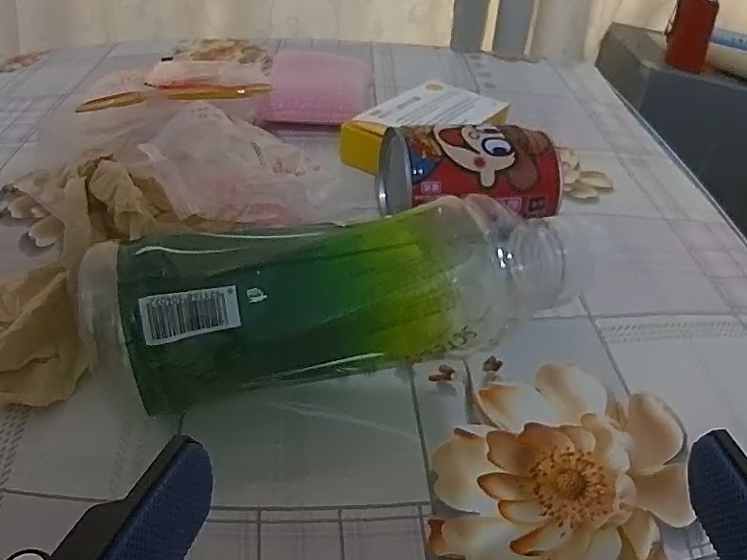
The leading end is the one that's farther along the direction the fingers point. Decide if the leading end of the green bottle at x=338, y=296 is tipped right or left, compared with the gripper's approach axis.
Right.
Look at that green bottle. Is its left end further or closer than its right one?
Closer.
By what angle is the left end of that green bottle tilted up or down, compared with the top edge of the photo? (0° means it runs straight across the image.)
Down by 10°.
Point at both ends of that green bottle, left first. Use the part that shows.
x=82, y=341 and x=597, y=251
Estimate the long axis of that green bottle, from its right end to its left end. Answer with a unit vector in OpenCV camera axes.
x=-0.94, y=0.16, z=-0.31
